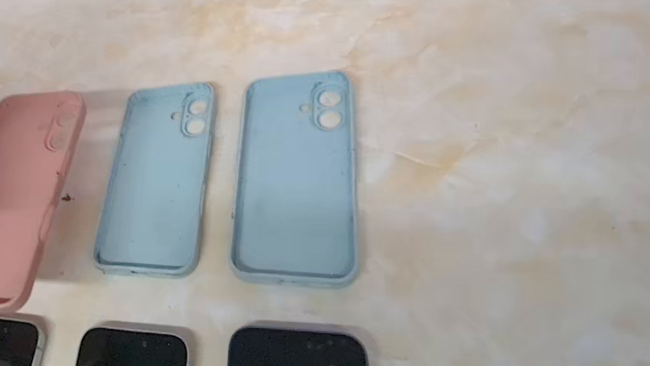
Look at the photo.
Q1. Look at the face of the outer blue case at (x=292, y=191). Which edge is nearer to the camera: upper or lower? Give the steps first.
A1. Normal (right, down, forward): (-0.04, -0.53, -0.85)
Result: Lower.

